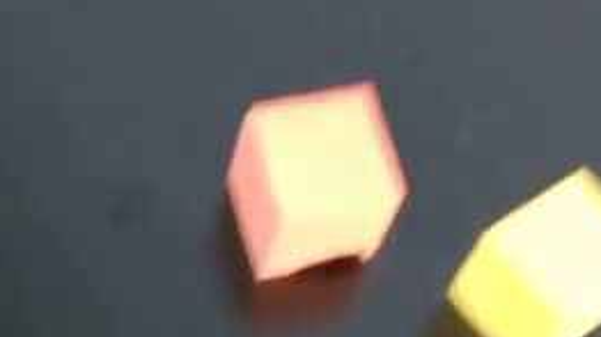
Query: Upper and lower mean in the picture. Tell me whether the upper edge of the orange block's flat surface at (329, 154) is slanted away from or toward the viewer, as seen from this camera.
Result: Away
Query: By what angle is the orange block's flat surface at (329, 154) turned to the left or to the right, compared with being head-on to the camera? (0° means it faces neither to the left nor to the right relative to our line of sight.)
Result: Right by 15 deg
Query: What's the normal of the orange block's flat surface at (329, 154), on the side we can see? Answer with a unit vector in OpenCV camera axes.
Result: (0.20, -0.49, -0.85)
